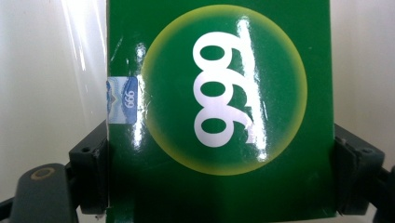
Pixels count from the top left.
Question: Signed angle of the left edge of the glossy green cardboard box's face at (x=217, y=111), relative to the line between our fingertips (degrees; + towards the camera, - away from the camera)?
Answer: 1

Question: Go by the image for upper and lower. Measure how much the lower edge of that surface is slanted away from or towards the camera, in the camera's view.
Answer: away from the camera by 2°

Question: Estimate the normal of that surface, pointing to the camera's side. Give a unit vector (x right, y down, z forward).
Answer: x=0.03, y=0.04, z=-1.00

